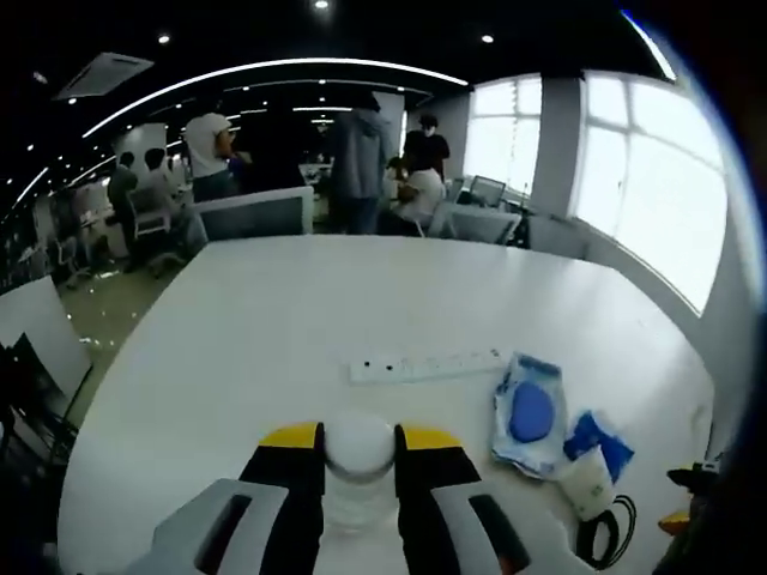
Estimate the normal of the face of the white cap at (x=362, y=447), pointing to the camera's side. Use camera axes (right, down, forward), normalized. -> [0.04, -0.87, -0.48]
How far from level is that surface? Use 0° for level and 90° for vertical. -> 3 degrees.
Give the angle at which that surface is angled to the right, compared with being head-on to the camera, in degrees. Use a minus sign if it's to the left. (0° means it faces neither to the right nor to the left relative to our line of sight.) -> 0
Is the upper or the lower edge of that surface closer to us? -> Lower.
